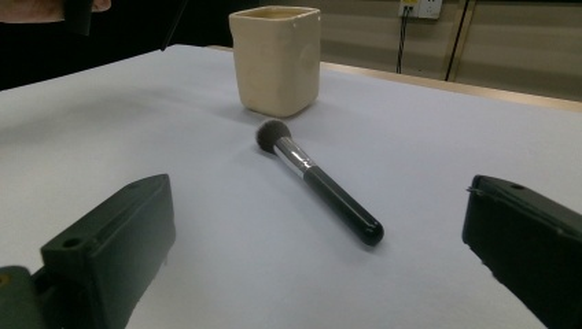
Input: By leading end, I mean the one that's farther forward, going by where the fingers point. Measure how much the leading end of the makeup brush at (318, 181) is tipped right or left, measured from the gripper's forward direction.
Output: 30 degrees left.
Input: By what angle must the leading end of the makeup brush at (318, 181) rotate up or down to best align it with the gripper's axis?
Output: Turn it 16 degrees down.
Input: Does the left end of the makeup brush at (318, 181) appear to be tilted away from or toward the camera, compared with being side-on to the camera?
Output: Away from the camera.
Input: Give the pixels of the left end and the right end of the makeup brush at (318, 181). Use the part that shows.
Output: (260, 126) and (380, 239)
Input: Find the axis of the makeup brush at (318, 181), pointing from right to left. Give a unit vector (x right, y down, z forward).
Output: (-0.49, -0.49, 0.72)
